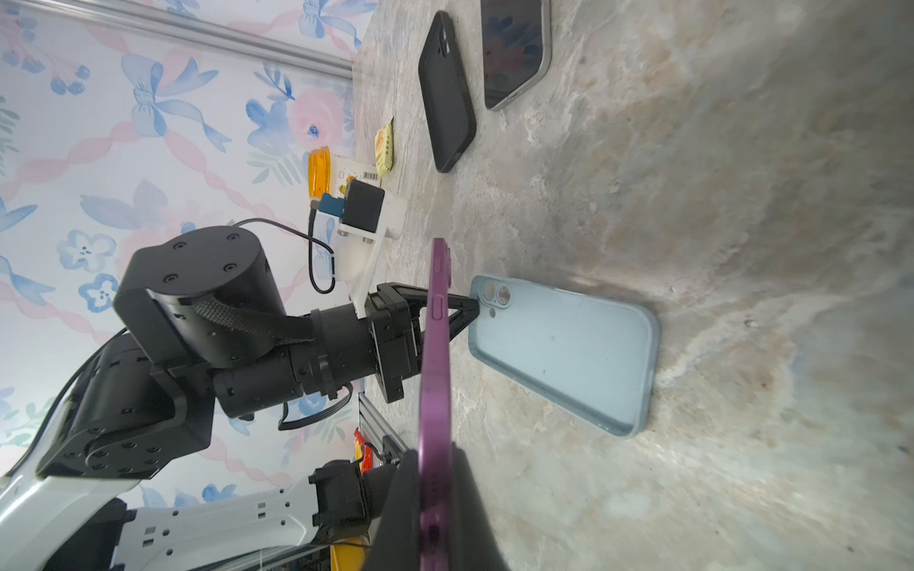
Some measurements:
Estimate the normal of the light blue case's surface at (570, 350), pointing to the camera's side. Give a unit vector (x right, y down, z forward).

x=-0.85, y=0.04, z=-0.53

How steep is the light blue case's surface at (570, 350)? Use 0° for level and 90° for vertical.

1 degree

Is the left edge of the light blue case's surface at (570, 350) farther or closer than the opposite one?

farther

